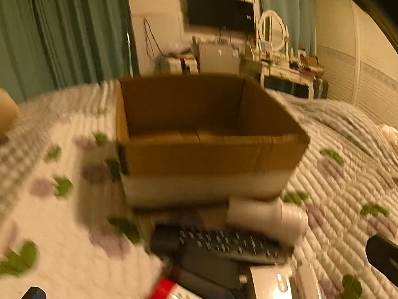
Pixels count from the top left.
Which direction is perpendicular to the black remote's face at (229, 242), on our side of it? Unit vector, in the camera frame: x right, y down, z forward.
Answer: x=0.10, y=-0.91, z=-0.41
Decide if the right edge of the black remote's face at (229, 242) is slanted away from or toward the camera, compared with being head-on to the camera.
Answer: Away.
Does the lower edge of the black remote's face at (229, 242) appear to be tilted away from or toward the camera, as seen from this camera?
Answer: Toward.
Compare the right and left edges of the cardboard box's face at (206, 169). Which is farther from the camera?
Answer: Right.
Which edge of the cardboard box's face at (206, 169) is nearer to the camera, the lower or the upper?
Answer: Upper.
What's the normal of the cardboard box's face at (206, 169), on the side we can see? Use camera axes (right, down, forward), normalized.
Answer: x=0.27, y=0.58, z=-0.77
